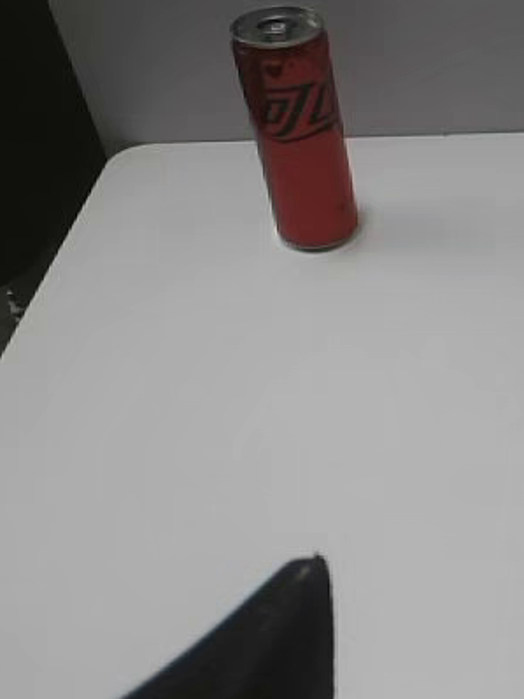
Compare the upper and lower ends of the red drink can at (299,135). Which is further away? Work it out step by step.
Ends: upper (273,7); lower (322,251)
Axis, lower to upper (right, down, forward): x=-0.20, y=-0.70, z=-0.68
Result: lower
